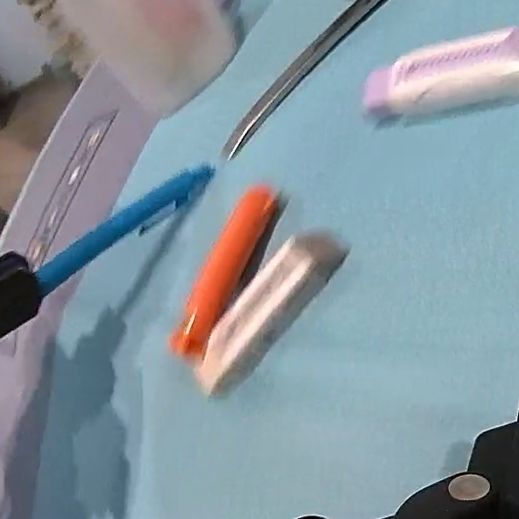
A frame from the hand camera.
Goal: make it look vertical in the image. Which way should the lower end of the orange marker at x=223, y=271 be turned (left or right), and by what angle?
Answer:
Turn it 27 degrees right.
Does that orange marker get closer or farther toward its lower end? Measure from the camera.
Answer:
Closer.
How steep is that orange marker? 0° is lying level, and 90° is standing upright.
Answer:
7 degrees.
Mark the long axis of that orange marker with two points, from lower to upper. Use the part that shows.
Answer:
x=182, y=357 and x=270, y=187
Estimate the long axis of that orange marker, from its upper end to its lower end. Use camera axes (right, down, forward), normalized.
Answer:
x=-0.46, y=0.83, z=-0.32
